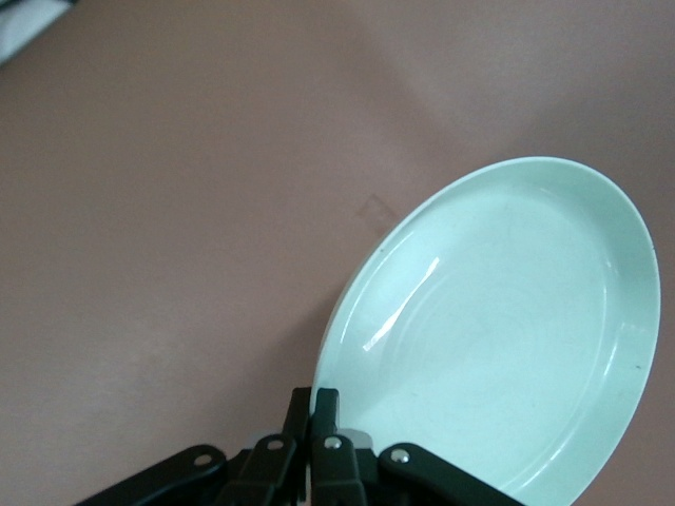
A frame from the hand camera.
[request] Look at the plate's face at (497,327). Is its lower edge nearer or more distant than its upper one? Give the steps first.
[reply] Normal (right, down, forward): x=0.32, y=0.21, z=-0.92
Result: more distant
